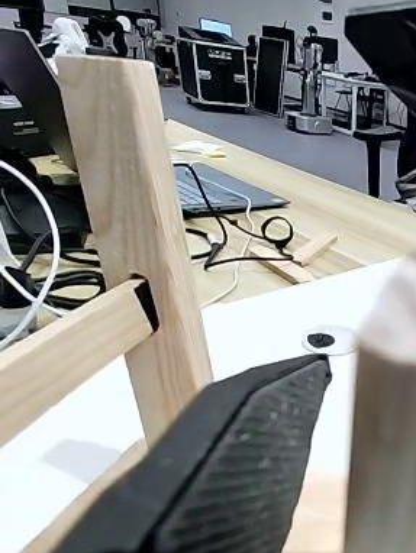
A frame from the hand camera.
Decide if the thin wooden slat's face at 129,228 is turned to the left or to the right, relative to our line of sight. To the left.
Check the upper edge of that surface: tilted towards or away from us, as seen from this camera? Towards us.
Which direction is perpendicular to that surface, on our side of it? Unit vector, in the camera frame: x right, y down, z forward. (-0.60, 0.29, -0.74)
